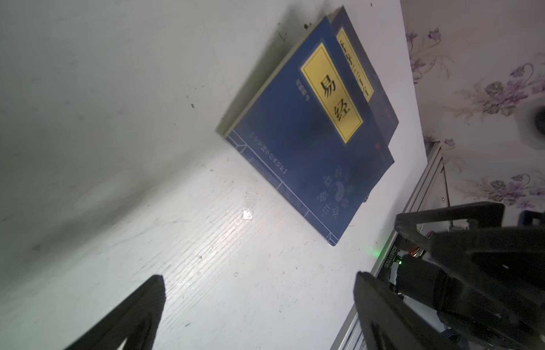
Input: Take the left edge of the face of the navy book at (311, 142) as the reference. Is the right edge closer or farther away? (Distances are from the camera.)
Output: Farther away
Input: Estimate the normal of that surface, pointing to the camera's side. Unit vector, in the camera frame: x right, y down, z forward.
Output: [0.54, 0.17, -0.82]
